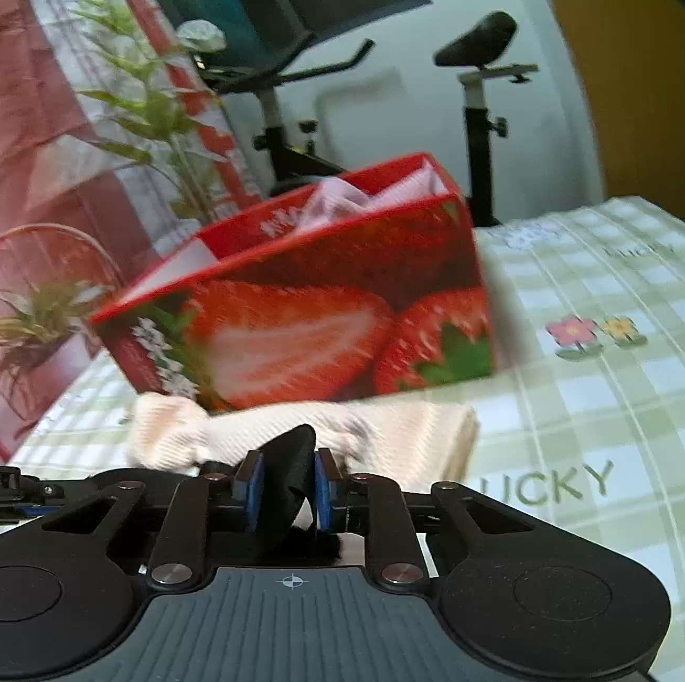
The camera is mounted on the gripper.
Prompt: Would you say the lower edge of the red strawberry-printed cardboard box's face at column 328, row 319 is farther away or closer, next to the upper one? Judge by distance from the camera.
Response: Farther away.

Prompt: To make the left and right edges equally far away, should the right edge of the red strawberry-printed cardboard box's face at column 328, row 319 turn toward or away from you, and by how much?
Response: Turn it 11° away from me.

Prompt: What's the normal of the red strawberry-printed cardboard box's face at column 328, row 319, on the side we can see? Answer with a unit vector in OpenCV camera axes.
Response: x=-0.14, y=0.56, z=-0.82

